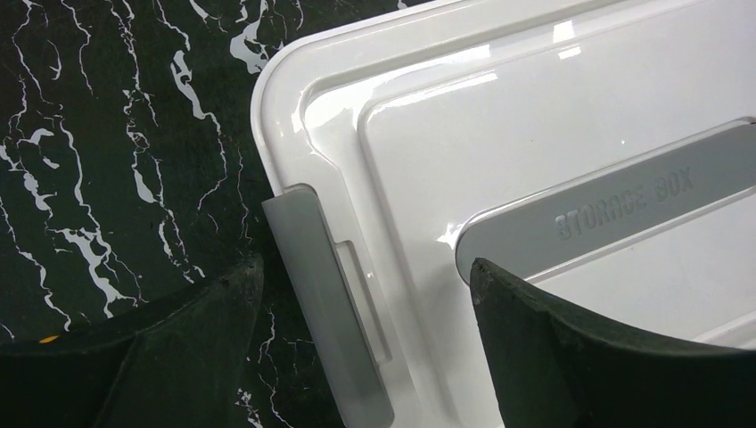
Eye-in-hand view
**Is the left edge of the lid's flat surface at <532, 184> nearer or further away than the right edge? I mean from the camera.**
Nearer

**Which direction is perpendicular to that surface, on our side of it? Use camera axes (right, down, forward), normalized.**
x=0.18, y=-0.01, z=-0.98

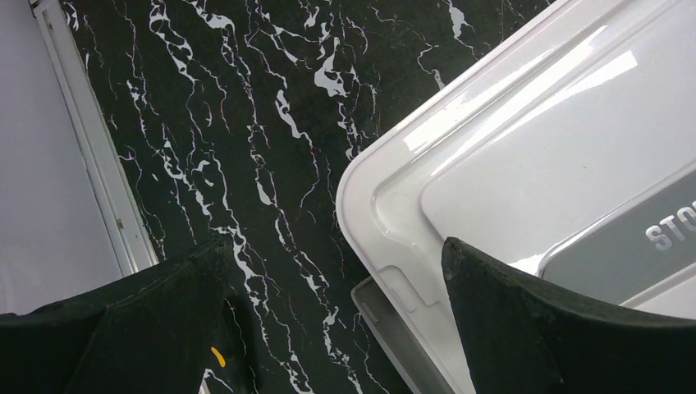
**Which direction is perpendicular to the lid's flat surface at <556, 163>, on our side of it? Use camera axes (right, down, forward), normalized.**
x=-0.24, y=-0.03, z=-0.97

